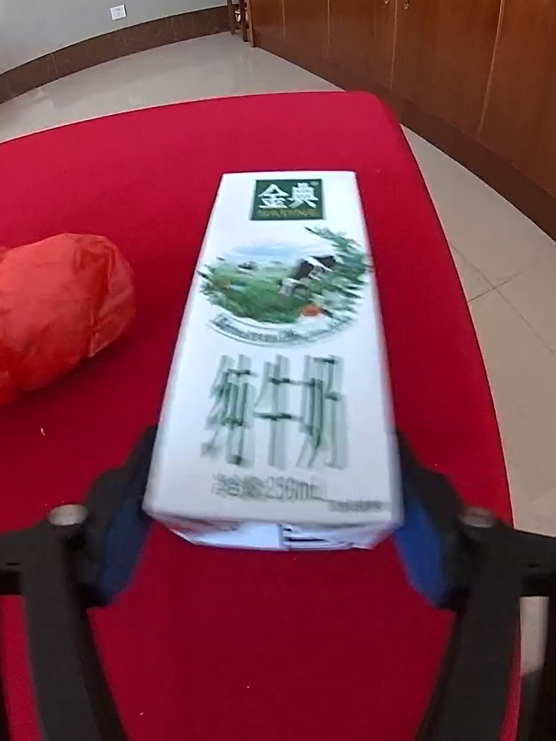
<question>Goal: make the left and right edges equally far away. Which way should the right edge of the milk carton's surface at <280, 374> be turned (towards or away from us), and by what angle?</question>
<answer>turn it 2° away from us</answer>
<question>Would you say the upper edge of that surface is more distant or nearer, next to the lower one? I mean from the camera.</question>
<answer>more distant</answer>
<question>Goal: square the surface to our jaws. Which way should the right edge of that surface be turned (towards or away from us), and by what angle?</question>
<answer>turn it 3° away from us</answer>
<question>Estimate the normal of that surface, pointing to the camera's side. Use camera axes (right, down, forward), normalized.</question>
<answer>x=-0.04, y=-0.52, z=-0.85</answer>
